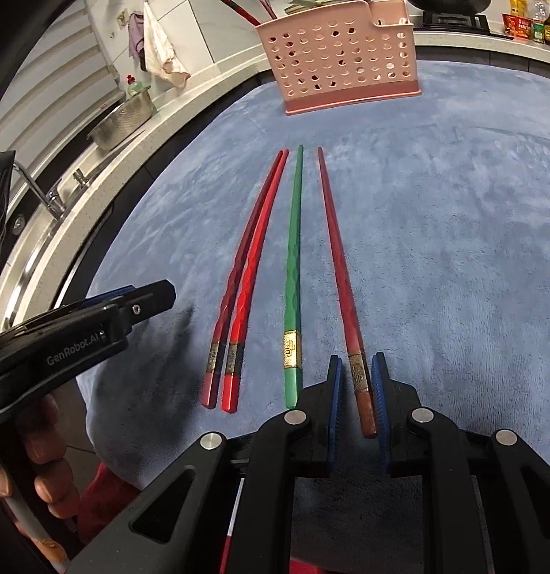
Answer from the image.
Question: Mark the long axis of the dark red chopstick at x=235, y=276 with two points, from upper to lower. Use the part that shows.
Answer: x=281, y=150 and x=207, y=408

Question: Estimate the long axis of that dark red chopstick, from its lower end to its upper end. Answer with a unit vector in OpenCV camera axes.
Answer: [0.17, -0.85, 0.49]

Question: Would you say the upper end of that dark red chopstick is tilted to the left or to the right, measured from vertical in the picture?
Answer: to the right

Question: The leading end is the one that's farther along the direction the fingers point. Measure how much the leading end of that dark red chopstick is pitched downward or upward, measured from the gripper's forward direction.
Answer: 46 degrees upward

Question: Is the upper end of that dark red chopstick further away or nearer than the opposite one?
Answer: further away

